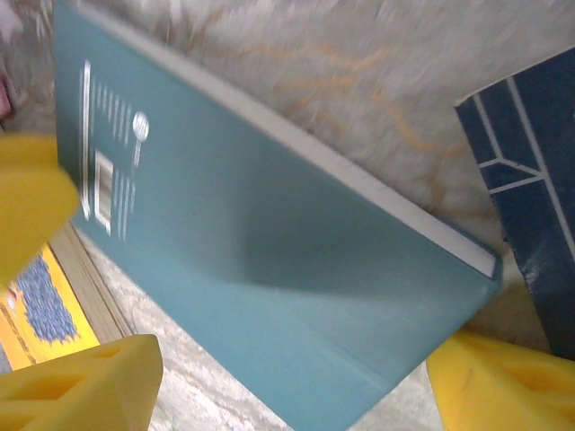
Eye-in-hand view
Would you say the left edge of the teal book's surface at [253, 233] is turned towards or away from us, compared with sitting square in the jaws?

away

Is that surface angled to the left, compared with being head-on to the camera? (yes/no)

yes

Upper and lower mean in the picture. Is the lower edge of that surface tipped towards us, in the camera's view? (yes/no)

no

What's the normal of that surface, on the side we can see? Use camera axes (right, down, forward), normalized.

(-0.52, 0.33, -0.79)

